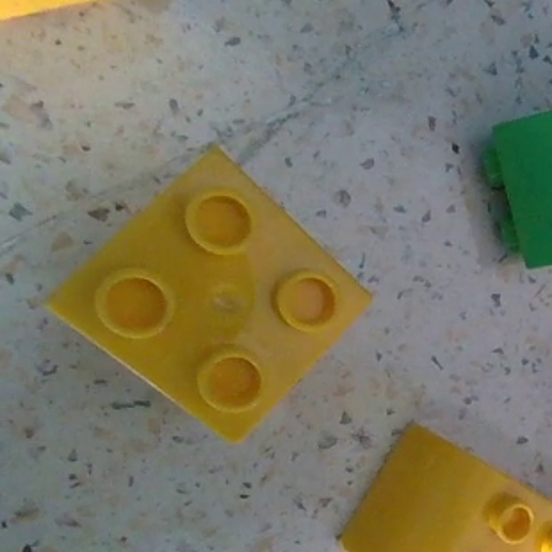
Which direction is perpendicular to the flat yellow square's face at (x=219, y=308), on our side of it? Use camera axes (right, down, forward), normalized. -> x=0.19, y=0.01, z=-0.98
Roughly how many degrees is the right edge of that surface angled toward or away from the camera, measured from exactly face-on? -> 7 deg away from the camera
